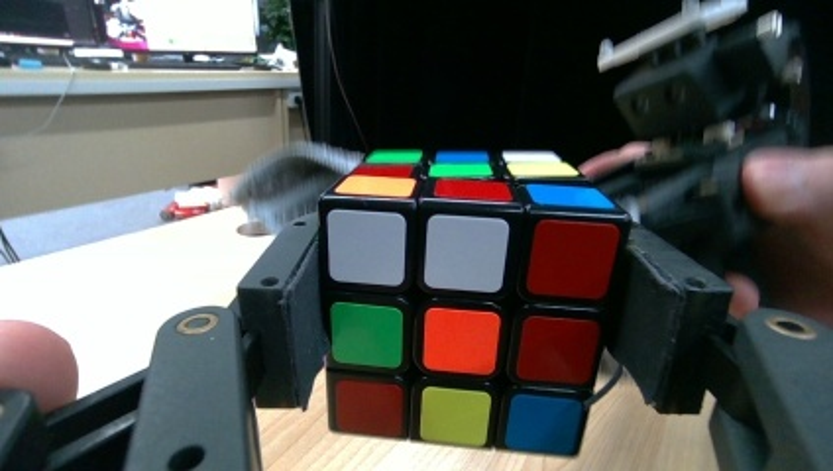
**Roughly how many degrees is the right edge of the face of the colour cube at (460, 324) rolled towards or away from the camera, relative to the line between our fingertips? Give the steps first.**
Normal (right, down, forward): x=-0.12, y=0.29, z=-0.95
Line between the fingertips: x=1.00, y=0.00, z=0.00
Result: 7 degrees towards

